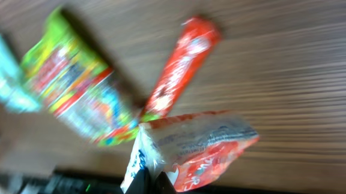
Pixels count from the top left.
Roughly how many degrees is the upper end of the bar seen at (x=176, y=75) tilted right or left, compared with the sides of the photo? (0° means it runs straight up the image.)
right by 30 degrees
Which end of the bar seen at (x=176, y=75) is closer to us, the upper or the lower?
upper
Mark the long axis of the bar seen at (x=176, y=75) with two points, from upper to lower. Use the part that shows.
(x=209, y=20) and (x=148, y=124)
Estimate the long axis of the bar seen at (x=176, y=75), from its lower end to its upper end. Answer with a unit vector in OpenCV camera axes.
x=0.41, y=-0.64, z=-0.65
